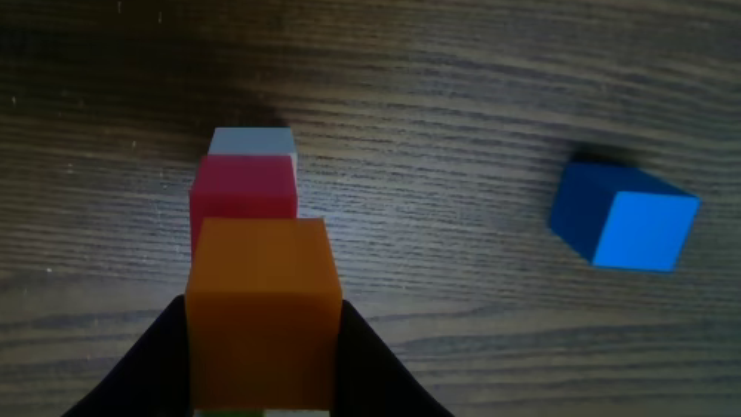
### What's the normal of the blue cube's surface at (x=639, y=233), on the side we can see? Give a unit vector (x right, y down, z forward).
x=0.20, y=0.40, z=-0.89

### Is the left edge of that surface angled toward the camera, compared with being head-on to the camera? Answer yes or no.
Yes.

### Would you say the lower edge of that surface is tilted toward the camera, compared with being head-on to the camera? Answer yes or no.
No.

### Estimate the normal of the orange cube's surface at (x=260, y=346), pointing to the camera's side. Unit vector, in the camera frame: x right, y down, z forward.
x=0.21, y=0.31, z=-0.93

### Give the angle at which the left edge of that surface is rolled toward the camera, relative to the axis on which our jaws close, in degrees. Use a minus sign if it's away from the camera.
3

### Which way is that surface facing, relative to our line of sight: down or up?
Down.

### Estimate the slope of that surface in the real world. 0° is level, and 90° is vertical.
7 degrees.

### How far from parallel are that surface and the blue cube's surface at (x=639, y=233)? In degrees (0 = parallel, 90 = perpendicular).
5 degrees.

